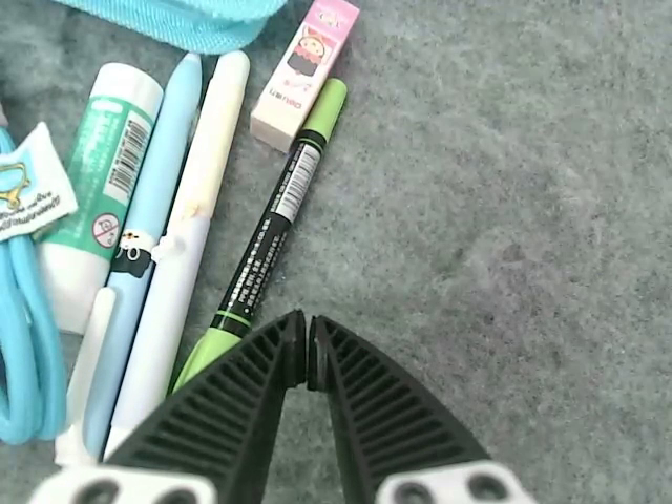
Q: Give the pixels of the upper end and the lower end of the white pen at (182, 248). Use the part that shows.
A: (235, 49) and (124, 460)
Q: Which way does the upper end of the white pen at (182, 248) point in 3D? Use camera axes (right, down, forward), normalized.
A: (0.17, -0.95, 0.26)
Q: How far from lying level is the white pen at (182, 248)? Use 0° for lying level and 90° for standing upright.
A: 2 degrees
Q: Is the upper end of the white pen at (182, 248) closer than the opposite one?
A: No
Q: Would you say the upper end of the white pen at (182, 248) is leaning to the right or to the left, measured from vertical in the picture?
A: Right
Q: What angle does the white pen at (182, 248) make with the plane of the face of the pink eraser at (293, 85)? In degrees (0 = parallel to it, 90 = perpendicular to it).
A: 1 degree
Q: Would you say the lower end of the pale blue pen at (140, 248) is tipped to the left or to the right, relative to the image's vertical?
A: Left
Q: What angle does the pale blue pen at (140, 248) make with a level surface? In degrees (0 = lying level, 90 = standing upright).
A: 0 degrees
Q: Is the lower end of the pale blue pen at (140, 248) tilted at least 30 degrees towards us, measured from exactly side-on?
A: No
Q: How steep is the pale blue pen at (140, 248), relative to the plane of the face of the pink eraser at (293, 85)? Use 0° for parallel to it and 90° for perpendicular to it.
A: 3 degrees
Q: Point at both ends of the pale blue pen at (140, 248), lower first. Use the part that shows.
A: (88, 457) and (189, 52)
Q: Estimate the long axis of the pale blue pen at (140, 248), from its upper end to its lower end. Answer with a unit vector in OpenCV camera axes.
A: (-0.12, 0.95, -0.28)
